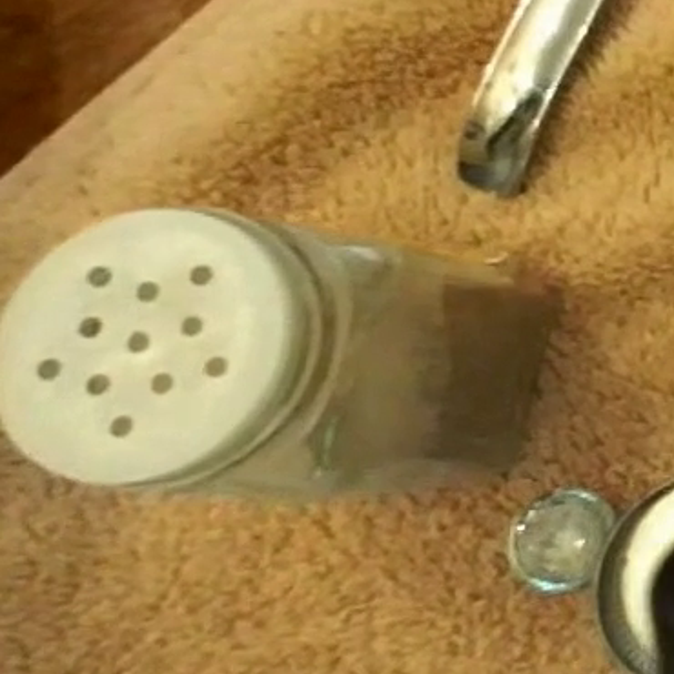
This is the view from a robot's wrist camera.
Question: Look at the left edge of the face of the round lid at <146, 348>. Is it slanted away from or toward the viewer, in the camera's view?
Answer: away

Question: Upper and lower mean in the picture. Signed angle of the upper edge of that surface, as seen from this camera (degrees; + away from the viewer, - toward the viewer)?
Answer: 5

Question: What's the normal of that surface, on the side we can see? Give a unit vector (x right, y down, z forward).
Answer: x=-0.40, y=-0.08, z=-0.91

